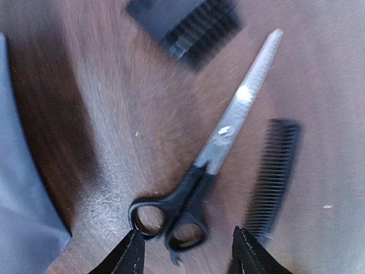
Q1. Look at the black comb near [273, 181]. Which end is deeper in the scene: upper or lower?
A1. the lower end

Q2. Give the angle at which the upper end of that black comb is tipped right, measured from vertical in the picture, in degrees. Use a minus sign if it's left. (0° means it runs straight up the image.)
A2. 16

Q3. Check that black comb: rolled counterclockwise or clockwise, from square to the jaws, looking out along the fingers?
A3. clockwise

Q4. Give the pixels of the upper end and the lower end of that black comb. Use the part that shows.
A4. [287, 119] and [252, 241]

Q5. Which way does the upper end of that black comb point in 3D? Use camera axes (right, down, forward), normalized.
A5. [0.15, -0.97, -0.16]

